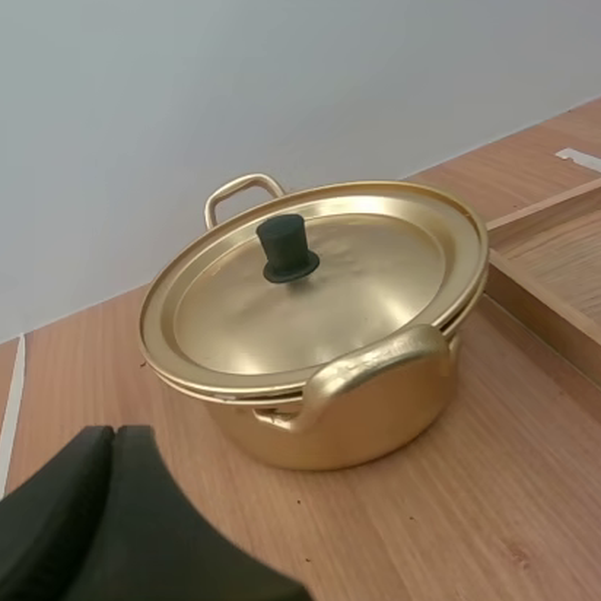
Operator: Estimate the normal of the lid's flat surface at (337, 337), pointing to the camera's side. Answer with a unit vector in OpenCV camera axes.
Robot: (-0.29, -0.79, -0.54)
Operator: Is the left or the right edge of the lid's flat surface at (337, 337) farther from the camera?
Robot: the left edge
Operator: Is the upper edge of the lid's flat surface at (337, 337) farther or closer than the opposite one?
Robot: farther
